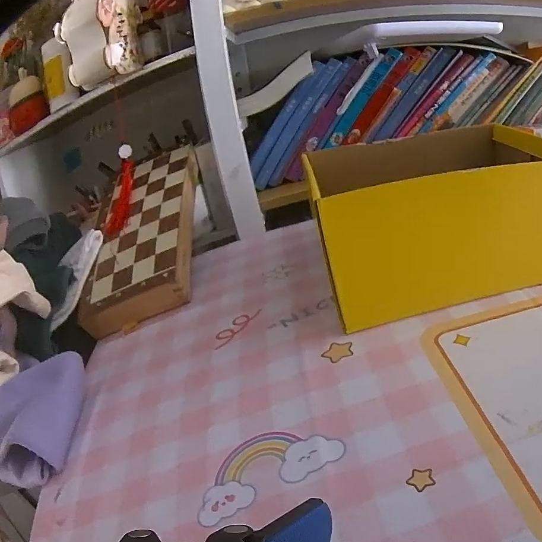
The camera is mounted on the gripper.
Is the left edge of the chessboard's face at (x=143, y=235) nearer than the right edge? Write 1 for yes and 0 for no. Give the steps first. Normal (right, down, forward): [-0.26, -0.62, -0.74]
Result: 0
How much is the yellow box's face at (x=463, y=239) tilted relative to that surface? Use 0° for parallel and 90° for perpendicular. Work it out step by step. Normal (right, down, forward): [0.01, 0.41, -0.91]
Other normal: [-0.26, -0.62, -0.74]
Result: 65°.
